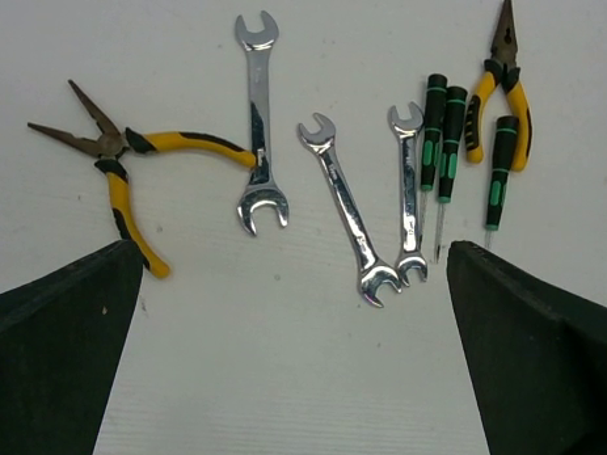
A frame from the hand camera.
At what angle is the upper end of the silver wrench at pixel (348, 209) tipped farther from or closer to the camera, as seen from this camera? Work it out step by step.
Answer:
Ends: upper (310, 115); lower (386, 305)
Axis, lower to upper (right, down, forward): [-0.36, -0.93, 0.09]
Result: 5 degrees farther
